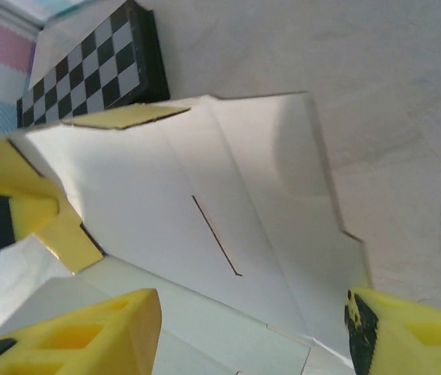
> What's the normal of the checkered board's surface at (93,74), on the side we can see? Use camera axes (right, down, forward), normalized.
x=-0.57, y=-0.14, z=-0.81
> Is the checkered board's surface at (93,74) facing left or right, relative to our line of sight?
Left
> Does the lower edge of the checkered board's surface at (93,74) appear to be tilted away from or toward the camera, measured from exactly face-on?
Toward
